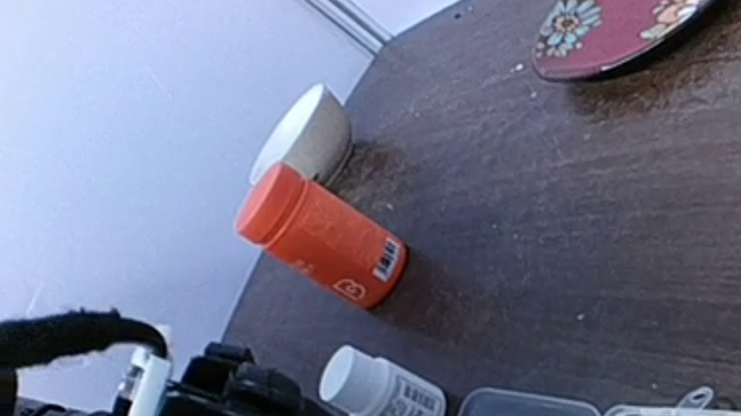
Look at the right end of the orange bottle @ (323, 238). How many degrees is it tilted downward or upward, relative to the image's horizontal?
Downward by 31 degrees.
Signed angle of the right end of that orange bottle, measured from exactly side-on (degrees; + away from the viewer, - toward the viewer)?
18
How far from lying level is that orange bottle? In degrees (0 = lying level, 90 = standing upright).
88 degrees.
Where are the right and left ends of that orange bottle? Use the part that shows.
(396, 282) and (249, 194)
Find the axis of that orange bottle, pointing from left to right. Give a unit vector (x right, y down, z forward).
(0.78, 0.52, 0.34)
